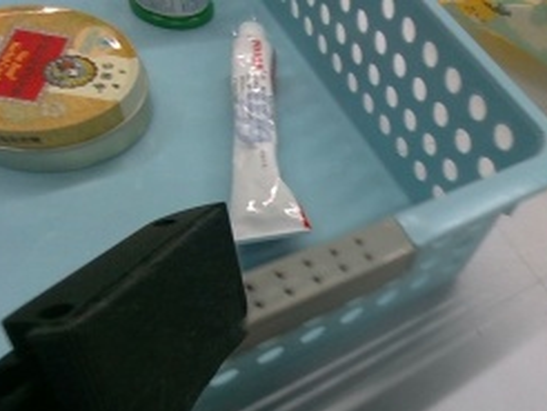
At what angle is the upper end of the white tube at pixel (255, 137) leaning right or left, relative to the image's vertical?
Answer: left by 4°
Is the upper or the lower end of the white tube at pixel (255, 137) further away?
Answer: the upper end
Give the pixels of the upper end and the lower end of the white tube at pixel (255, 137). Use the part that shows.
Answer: (247, 22) and (263, 240)
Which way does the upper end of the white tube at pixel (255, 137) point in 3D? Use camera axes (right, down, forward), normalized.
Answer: (-0.06, -0.81, 0.58)
